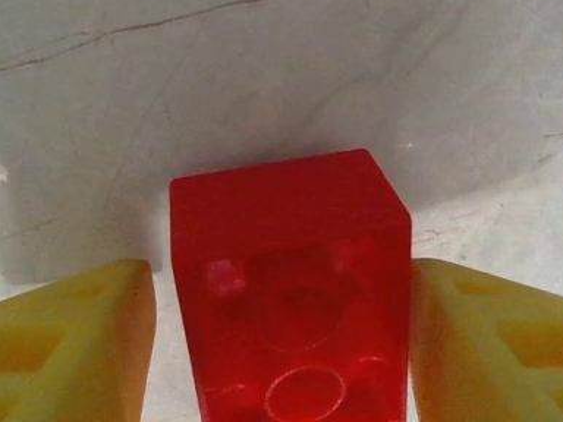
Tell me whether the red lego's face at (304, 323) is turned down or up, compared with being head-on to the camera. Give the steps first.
Normal (right, down, forward): [0.19, 0.58, -0.79]
Result: down
